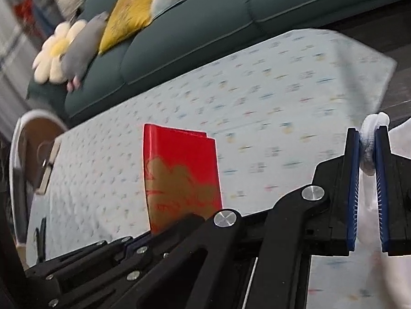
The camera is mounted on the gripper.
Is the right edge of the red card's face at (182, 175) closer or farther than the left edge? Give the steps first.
Normal (right, down, forward): (0.55, -0.02, -0.84)
Result: farther

